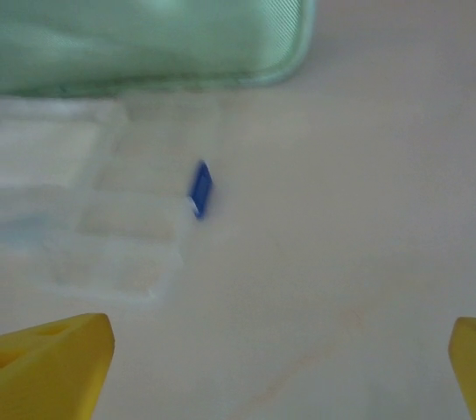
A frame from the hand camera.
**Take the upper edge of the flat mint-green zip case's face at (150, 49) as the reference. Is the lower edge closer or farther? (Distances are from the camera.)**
Farther.

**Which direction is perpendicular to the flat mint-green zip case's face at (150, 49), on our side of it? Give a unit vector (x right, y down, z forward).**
x=0.03, y=0.86, z=-0.52

